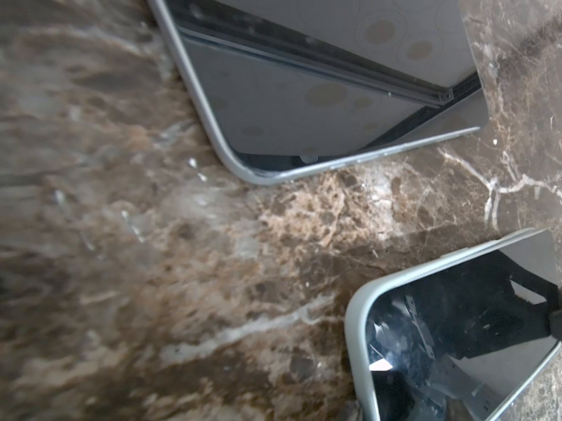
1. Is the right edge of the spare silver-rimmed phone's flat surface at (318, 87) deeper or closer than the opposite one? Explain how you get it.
Normal (right, down, forward): (0.29, -0.27, -0.92)
Result: deeper
